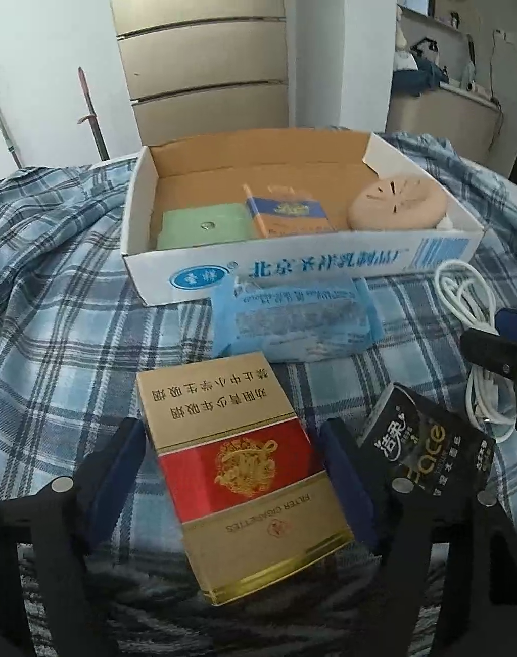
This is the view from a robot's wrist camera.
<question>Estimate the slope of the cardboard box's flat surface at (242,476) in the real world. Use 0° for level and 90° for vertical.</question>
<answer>14°</answer>
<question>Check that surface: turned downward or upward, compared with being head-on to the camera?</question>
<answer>Upward</answer>
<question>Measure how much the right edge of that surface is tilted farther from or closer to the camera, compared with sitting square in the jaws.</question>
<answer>Farther from the camera by 6°</answer>
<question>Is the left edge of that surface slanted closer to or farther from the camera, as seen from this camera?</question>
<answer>Closer to the camera</answer>
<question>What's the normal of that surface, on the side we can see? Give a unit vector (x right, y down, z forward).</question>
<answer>[0.18, -0.69, -0.70]</answer>
